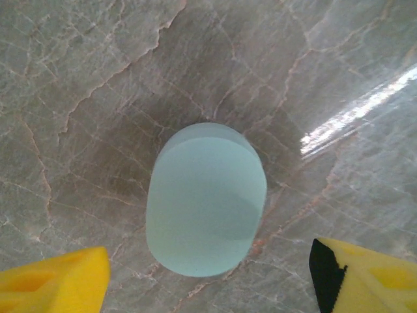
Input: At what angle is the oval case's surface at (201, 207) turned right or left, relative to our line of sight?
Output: 3 degrees left
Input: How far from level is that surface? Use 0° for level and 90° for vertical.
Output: 3 degrees
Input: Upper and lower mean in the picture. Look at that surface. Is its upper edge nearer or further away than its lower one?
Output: nearer
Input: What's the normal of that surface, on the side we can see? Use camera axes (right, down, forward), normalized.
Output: (-0.01, 0.35, -0.93)
